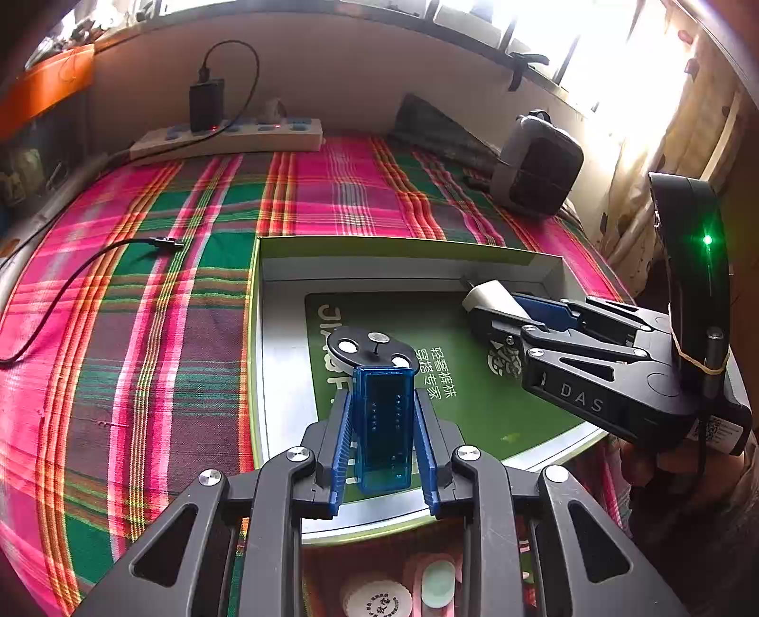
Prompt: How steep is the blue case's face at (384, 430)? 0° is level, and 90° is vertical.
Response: 29°

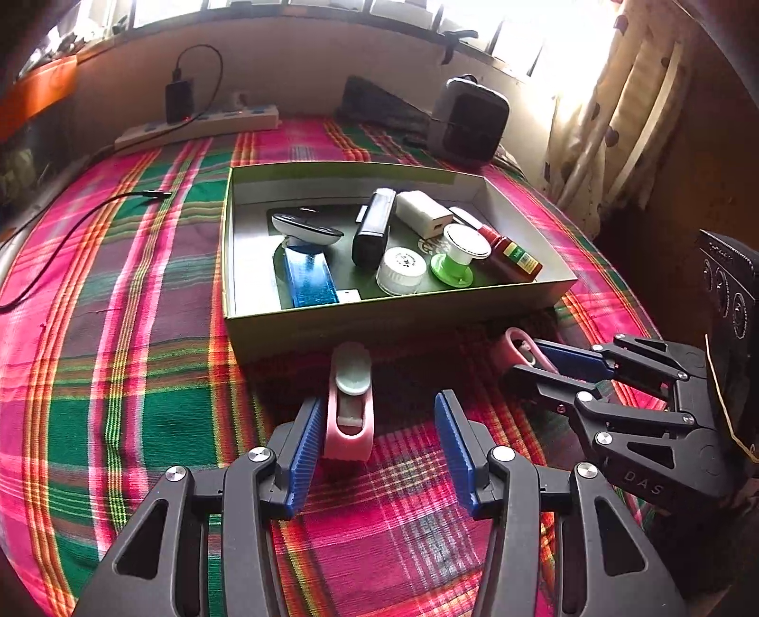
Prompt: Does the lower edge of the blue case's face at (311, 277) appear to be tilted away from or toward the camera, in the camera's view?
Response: toward the camera

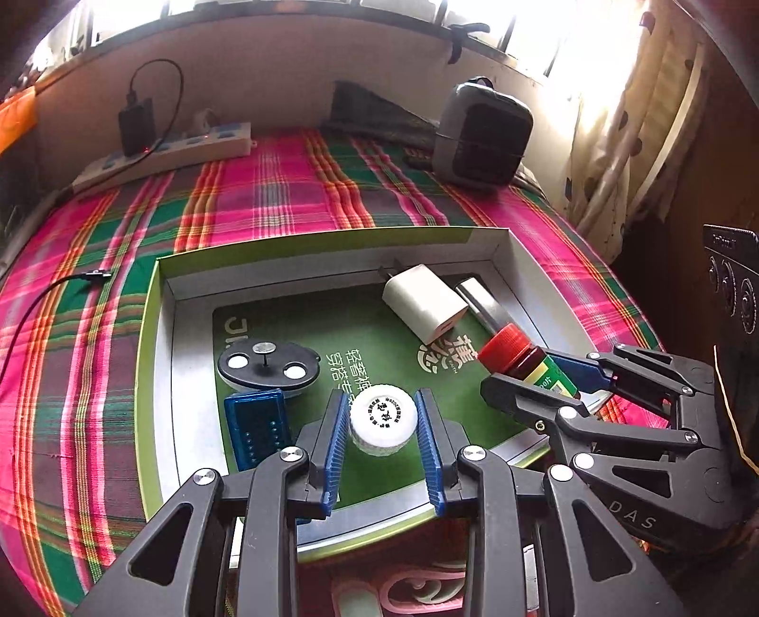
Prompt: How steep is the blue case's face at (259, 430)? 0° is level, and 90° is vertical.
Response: 34°

